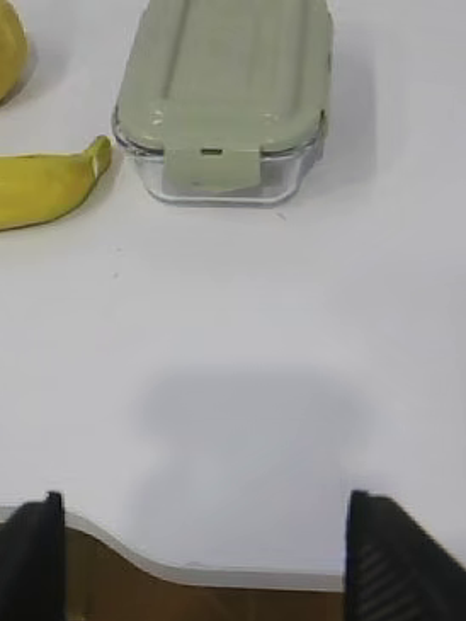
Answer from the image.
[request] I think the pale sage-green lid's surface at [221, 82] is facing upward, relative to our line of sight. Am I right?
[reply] Yes
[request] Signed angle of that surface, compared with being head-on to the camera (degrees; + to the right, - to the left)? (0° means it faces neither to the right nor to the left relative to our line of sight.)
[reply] -4
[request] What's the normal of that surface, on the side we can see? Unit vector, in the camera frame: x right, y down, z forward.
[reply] [-0.03, -0.60, -0.80]
